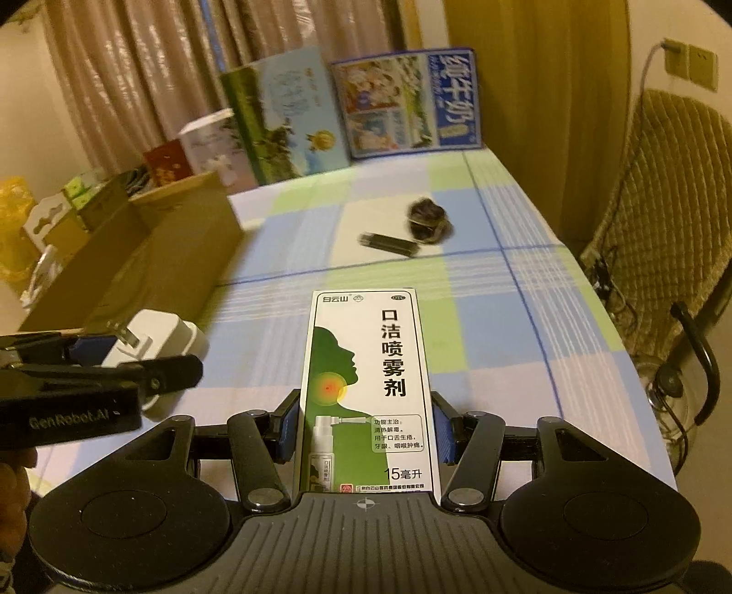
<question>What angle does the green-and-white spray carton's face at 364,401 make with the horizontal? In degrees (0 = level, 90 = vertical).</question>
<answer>9 deg.</answer>
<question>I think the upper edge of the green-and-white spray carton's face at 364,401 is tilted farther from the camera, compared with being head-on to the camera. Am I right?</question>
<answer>Yes.</answer>
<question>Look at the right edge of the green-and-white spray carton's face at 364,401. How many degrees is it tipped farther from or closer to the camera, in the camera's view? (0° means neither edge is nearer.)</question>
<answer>Closer to the camera by 2 deg.</answer>
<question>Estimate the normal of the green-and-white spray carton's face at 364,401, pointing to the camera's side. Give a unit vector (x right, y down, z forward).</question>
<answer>x=-0.02, y=-0.71, z=-0.70</answer>
